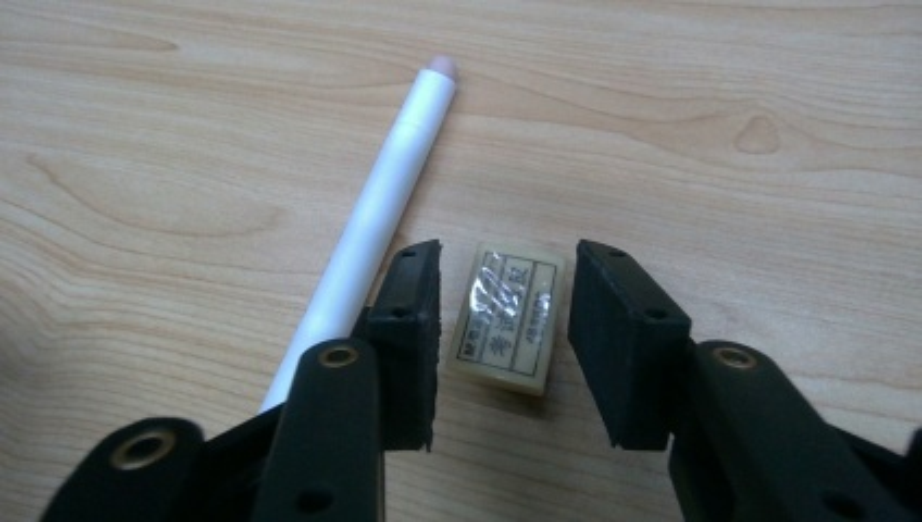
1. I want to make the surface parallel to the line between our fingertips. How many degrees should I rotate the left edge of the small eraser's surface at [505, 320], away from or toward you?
Turn it 6° toward me
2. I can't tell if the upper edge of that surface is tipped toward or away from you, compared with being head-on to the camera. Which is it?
Away from me
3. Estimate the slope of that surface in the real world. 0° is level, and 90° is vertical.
1°
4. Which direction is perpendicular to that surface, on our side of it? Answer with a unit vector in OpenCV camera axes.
(-0.09, -0.41, -0.91)
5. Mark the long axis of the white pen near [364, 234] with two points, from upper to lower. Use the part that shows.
[451, 59] and [277, 415]
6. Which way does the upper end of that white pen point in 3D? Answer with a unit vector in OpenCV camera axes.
(0.34, -0.86, 0.37)
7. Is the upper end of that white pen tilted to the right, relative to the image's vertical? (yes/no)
Yes
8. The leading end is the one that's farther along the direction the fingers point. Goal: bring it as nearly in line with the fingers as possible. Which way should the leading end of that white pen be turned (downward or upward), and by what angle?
Turn it 49° downward
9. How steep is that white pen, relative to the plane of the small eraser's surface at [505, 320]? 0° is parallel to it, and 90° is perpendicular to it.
1°
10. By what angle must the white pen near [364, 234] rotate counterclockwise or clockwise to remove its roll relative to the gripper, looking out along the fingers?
Turn it 25° counterclockwise
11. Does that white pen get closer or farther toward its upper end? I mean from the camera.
Farther
